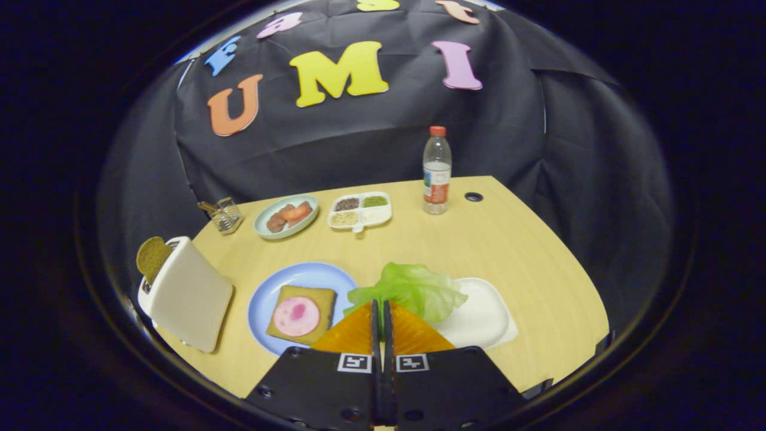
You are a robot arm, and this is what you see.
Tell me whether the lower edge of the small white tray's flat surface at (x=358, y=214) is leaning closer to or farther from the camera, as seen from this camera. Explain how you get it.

Normal (right, down, forward): x=-0.13, y=-0.80, z=-0.59
Result: closer

